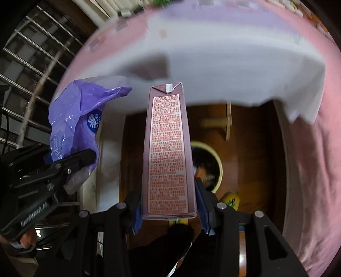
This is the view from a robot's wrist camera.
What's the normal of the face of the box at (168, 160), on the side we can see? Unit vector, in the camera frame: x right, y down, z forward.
[-0.13, -0.50, -0.86]
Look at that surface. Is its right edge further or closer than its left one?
closer
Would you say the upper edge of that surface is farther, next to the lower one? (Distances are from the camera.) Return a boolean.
true
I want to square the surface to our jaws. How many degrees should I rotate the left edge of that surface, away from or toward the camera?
turn it 8 deg toward the camera
